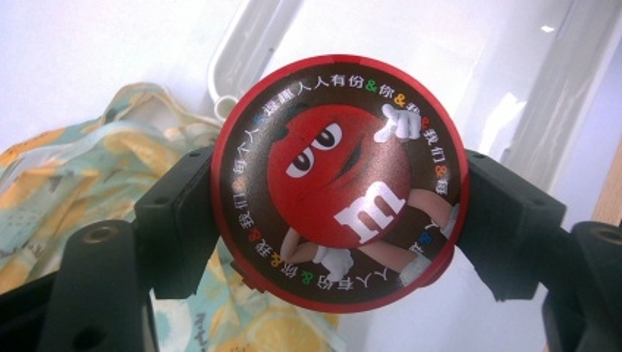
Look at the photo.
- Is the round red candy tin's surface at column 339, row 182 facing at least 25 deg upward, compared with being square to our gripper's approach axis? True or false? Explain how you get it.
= Normal (right, down, forward): x=-0.03, y=0.06, z=-1.00
Fingers: x=0.00, y=-0.30, z=0.95
Result: False
